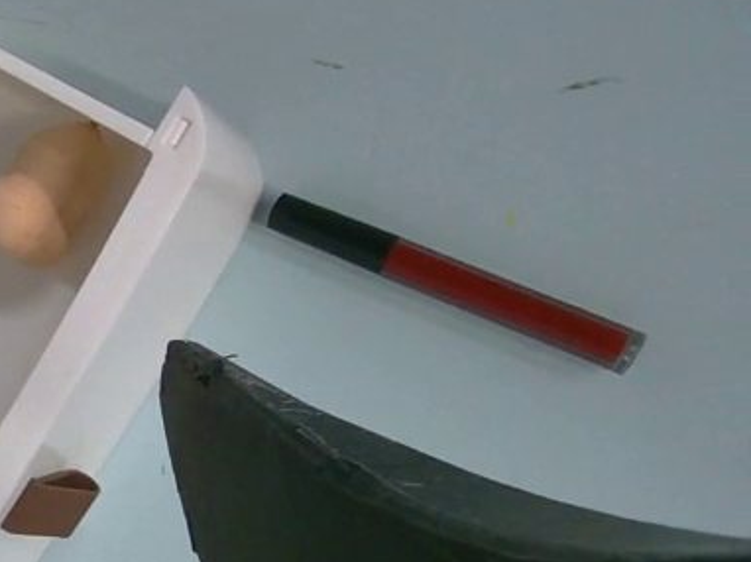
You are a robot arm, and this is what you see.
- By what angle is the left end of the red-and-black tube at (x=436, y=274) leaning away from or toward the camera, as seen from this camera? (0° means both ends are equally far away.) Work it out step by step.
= Ends: left (x=271, y=205); right (x=635, y=356)
Axis, right to left (right, down, forward): (-0.90, -0.43, 0.07)
Result: 2 degrees away
